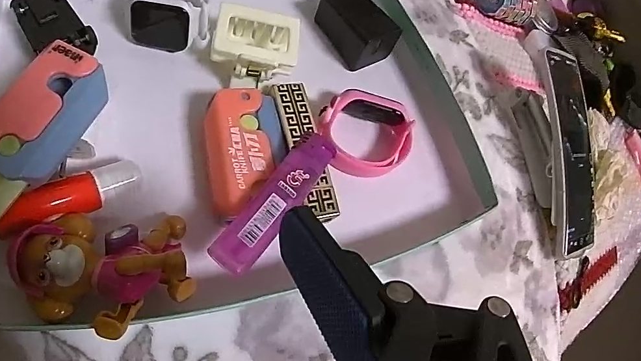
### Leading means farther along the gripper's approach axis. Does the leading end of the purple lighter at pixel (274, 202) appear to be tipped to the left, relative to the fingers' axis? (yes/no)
No.

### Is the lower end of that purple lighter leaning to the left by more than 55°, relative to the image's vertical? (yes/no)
No.

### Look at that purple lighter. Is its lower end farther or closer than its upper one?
Closer.

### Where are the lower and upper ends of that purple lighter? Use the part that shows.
(219, 265) and (324, 136)

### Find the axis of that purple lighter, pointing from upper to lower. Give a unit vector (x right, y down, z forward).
x=-0.50, y=0.68, z=-0.54

